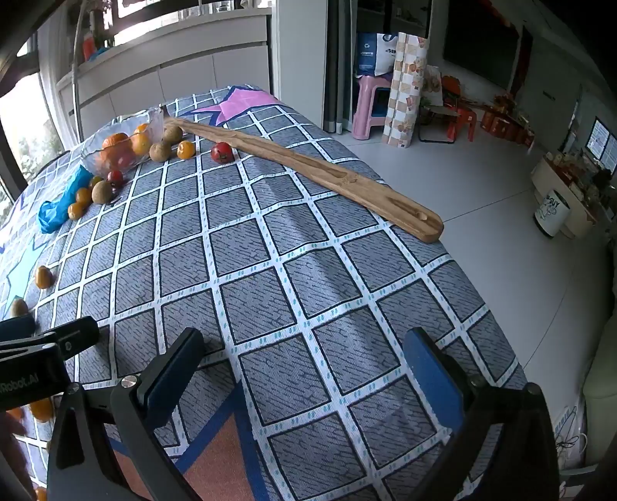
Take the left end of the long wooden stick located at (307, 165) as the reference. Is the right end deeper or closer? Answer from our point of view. closer
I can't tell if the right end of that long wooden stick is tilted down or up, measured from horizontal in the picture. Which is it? down
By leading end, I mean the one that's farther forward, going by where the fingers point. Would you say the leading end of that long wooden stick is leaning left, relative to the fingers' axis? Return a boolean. true
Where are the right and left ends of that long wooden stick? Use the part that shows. (440, 234) and (164, 120)
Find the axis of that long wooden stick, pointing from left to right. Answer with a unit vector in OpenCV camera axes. x=0.77, y=0.50, z=-0.40
